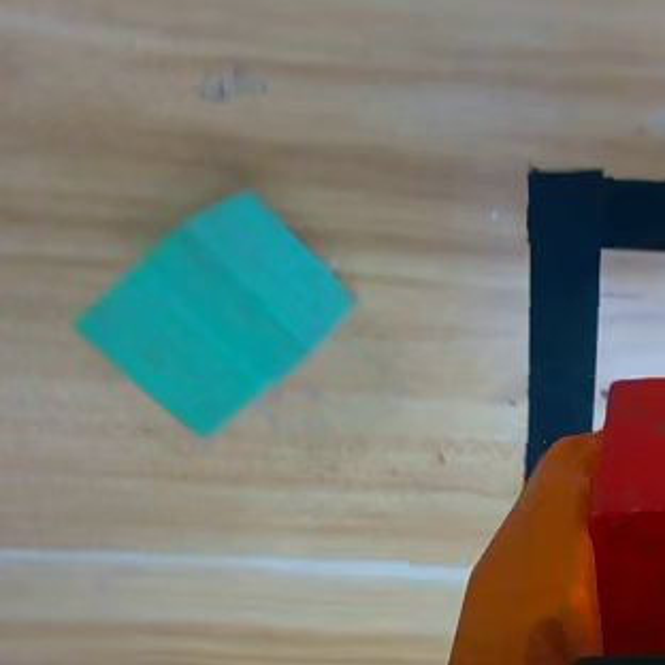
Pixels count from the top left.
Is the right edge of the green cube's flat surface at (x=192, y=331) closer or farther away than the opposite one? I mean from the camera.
Closer.
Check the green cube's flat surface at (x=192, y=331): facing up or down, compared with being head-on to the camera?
Down.
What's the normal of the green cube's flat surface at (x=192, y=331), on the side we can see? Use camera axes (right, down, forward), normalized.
(-0.30, 0.32, -0.90)
